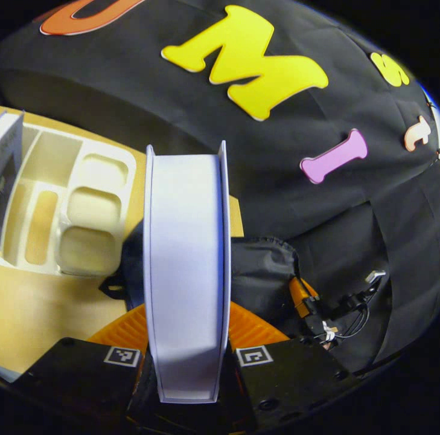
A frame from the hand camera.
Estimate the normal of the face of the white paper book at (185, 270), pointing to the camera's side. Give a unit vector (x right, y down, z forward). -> (0.20, -0.16, -0.97)
